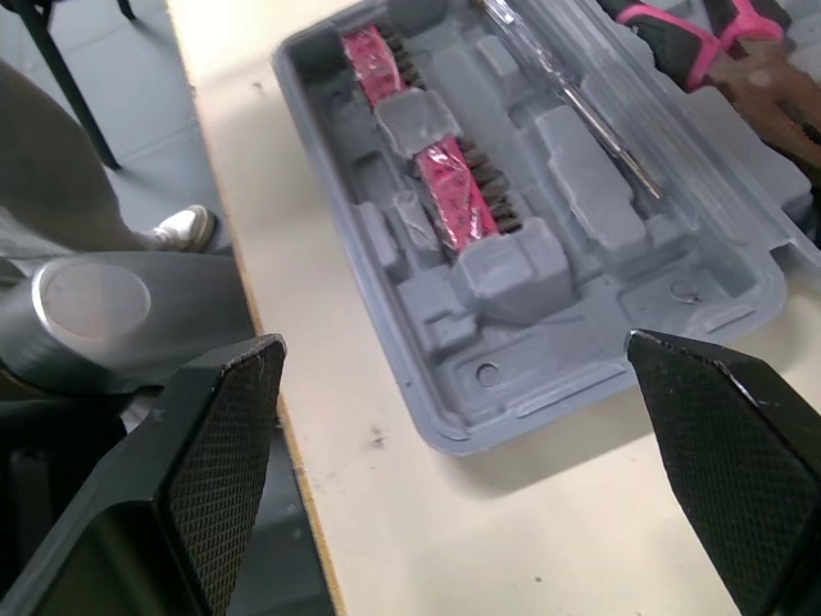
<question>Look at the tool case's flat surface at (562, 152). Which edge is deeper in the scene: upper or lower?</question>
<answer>upper</answer>
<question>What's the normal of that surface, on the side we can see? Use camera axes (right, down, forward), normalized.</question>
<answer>(-0.27, -0.39, -0.88)</answer>
